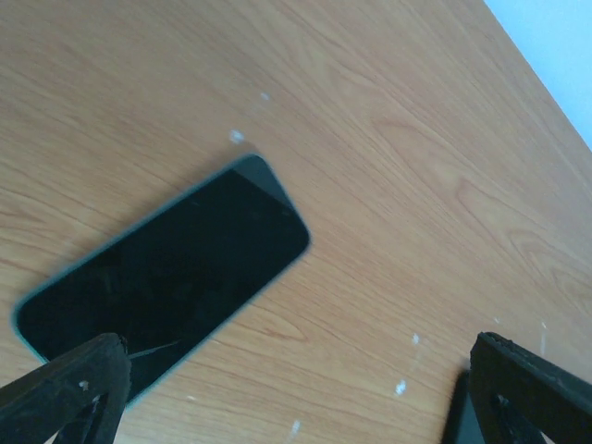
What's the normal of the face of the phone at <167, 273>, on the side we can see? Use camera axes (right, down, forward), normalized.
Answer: [0.50, -0.06, -0.86]
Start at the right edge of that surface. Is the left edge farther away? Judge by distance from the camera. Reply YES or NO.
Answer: NO
